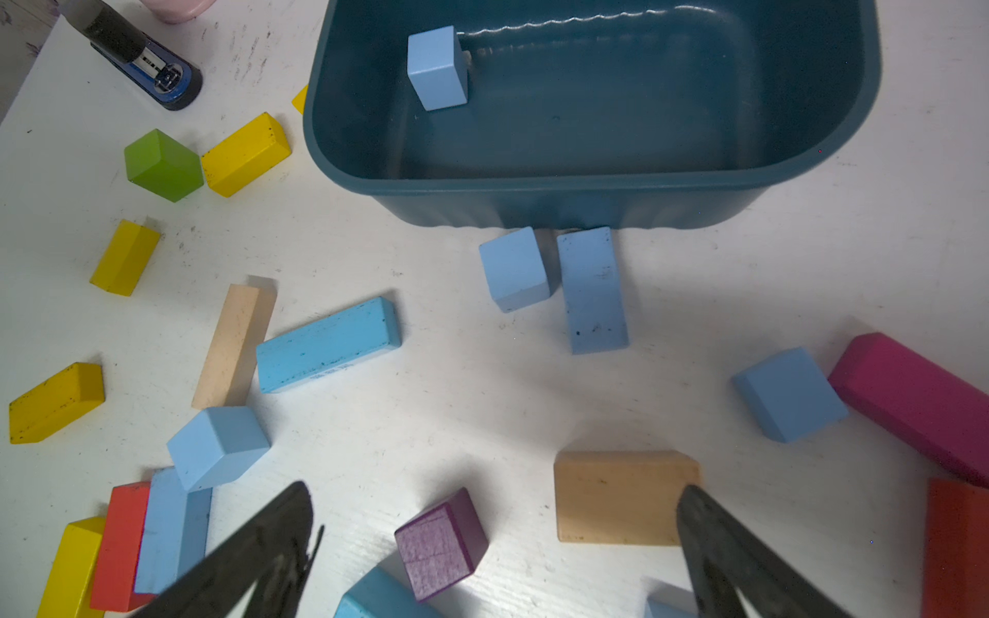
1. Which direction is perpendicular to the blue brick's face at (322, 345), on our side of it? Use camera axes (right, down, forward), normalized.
x=-0.19, y=-0.21, z=-0.96
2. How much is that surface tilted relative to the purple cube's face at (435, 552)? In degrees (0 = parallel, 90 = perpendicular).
1 deg
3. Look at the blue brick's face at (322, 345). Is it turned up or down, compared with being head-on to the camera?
Up
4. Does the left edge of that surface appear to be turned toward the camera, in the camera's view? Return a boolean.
False
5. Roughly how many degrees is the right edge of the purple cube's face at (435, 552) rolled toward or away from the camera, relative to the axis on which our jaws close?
12 deg toward the camera
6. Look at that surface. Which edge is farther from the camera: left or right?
The left edge
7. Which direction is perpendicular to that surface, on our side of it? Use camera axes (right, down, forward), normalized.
x=-0.21, y=-0.21, z=-0.96
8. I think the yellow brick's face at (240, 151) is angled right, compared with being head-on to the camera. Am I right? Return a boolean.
False
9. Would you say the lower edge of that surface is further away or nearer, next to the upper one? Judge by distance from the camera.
Nearer
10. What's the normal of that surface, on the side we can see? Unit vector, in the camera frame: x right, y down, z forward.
x=-0.17, y=-0.20, z=-0.96
